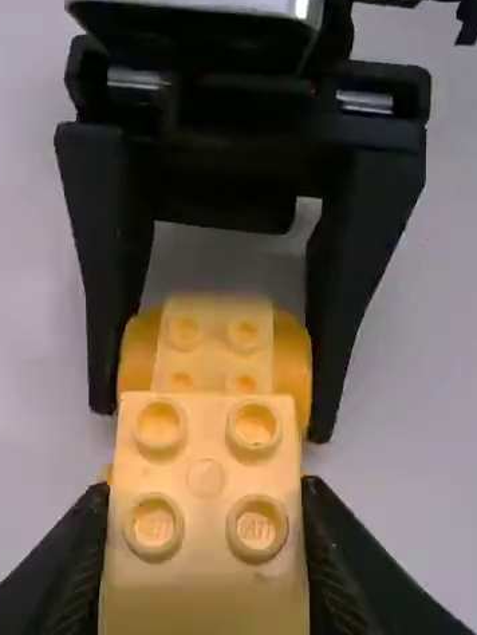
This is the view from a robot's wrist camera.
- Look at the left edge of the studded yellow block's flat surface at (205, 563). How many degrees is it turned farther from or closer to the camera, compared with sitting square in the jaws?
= 0°
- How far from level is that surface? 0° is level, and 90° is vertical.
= 5°
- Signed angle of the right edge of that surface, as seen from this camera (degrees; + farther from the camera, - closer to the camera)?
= 0
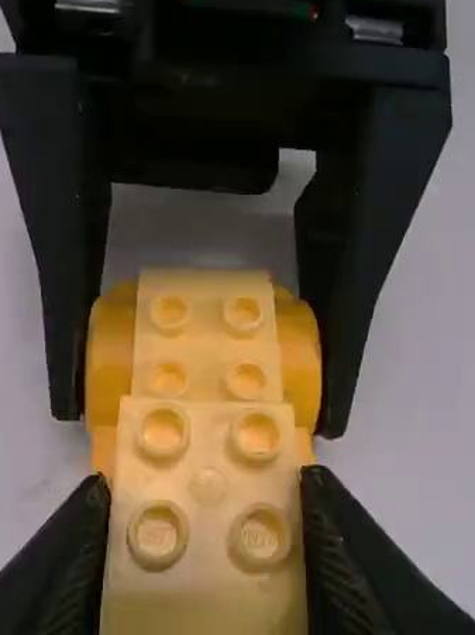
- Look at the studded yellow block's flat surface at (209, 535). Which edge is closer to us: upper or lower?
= the lower edge
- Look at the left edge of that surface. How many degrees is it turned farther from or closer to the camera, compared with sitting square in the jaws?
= closer to the camera by 6°
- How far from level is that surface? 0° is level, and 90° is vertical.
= 3°
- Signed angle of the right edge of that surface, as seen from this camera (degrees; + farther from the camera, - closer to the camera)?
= 6
